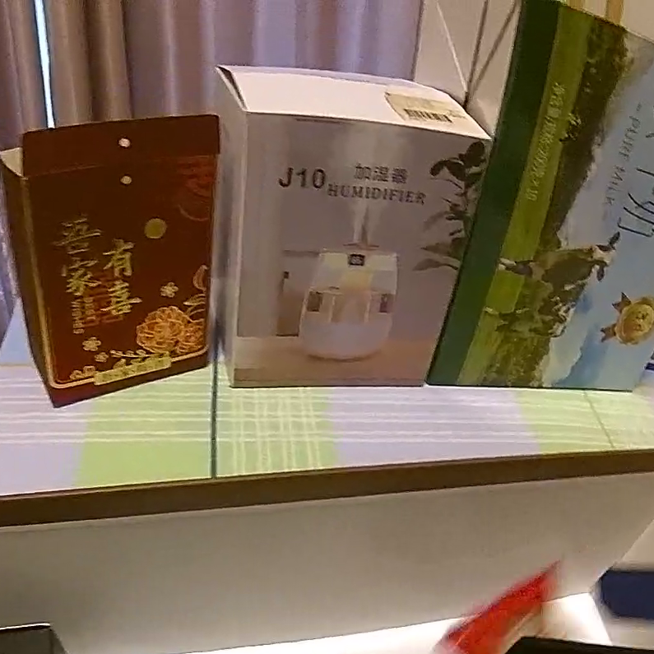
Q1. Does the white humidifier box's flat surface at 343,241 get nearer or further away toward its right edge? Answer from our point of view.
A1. Further away

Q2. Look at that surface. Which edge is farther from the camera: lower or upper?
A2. The lower edge

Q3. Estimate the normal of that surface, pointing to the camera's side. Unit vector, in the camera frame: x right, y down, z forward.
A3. [0.22, 0.57, -0.79]

